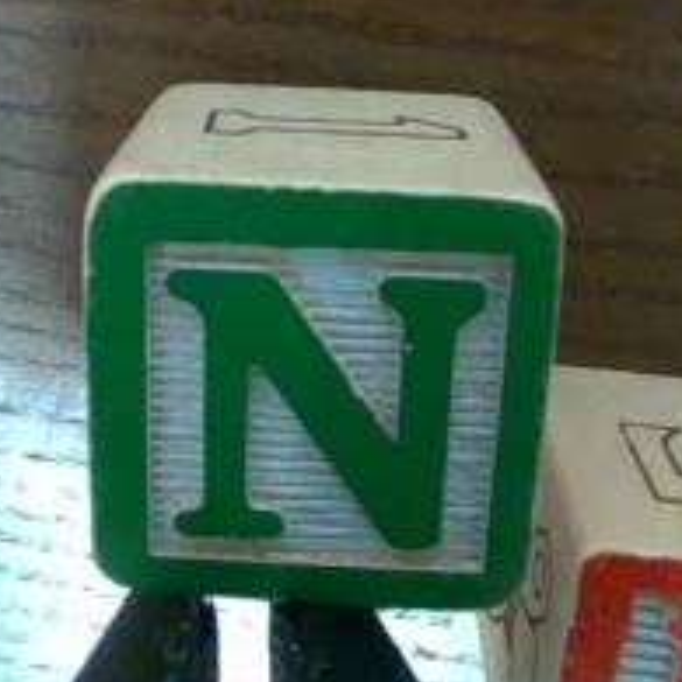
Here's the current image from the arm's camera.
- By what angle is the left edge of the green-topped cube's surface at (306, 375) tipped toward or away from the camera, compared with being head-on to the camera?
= 0 degrees
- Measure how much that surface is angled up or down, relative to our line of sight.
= down by 23 degrees
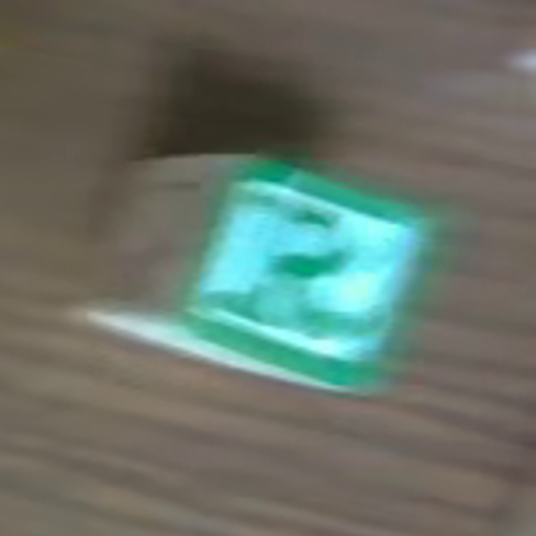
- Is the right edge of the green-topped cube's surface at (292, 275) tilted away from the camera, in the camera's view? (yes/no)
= yes
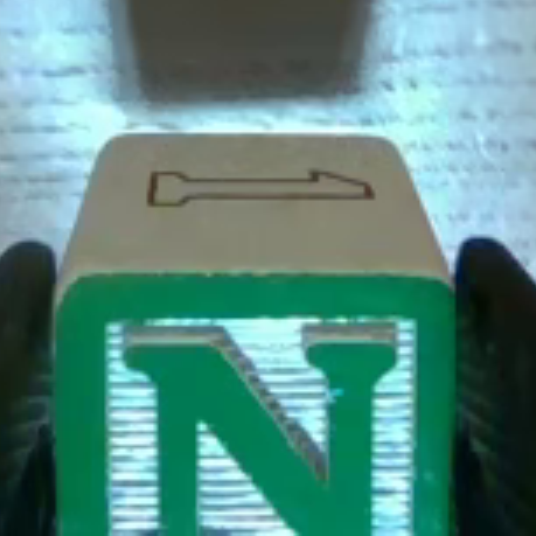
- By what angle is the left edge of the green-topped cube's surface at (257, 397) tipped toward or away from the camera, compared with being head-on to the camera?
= toward by 1 degree
